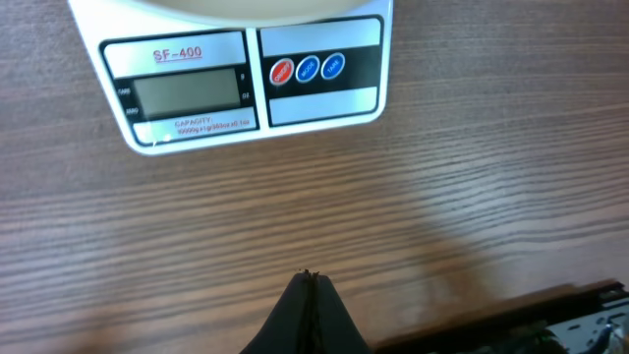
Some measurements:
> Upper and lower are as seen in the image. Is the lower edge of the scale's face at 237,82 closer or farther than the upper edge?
Farther.
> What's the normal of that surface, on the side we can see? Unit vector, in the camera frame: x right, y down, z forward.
[0.23, 0.52, -0.82]
